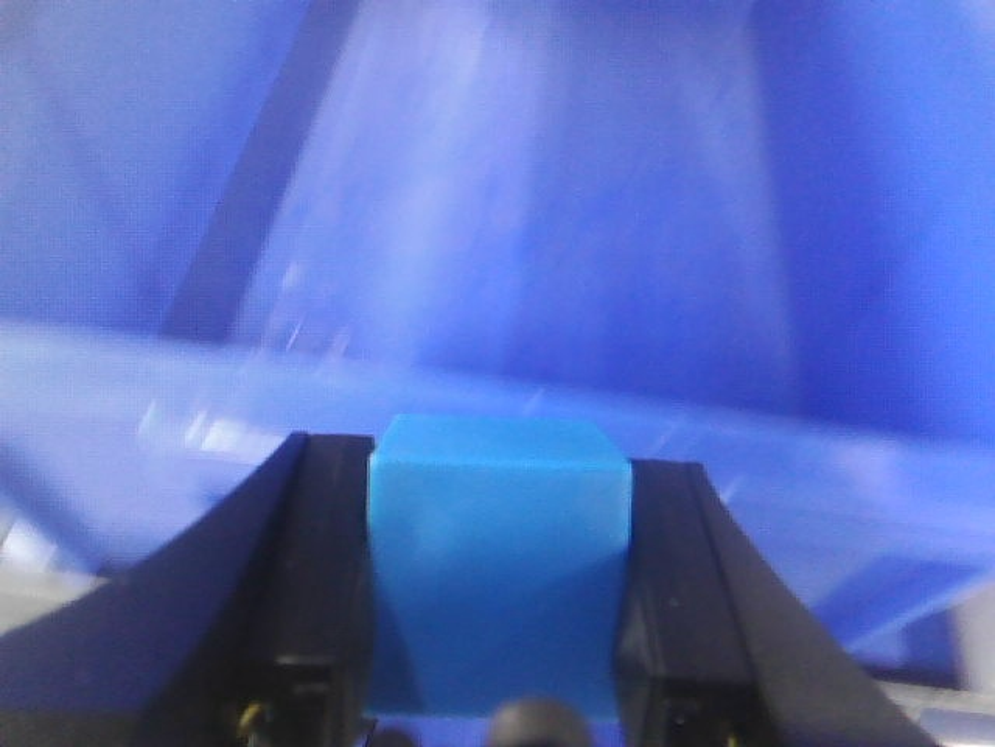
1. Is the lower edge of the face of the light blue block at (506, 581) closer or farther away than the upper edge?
Farther away
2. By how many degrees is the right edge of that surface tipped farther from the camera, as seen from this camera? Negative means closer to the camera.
4
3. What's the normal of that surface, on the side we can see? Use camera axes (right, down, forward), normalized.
[0.05, 0.26, -0.96]
